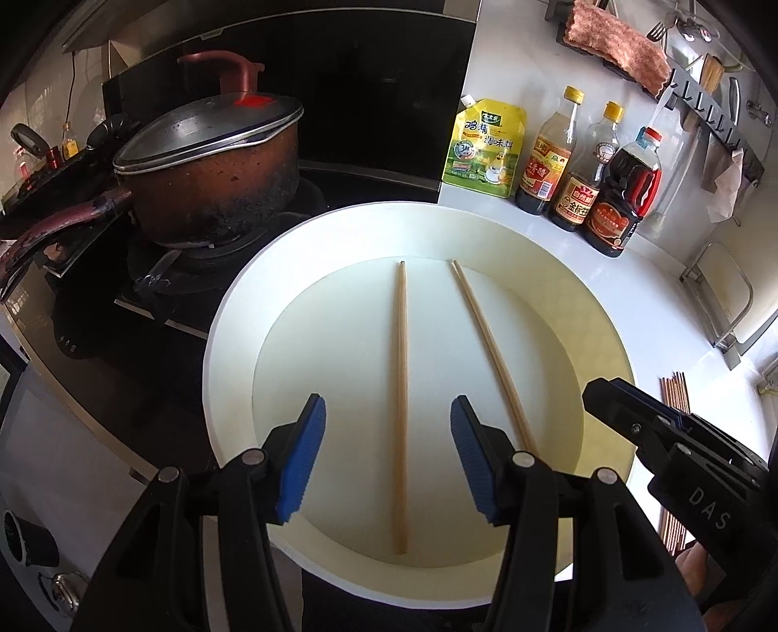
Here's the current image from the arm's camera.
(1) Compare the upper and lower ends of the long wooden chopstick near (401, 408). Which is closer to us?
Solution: lower
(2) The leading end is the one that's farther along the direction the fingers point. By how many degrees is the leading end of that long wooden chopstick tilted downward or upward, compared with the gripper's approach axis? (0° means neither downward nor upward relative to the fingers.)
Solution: 37° up
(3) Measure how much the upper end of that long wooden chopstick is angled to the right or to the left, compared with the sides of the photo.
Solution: 1° right
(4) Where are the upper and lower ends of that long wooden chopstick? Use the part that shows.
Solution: (402, 260) and (398, 554)
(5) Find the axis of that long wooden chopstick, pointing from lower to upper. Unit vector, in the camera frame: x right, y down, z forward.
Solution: [0.03, -0.77, 0.63]
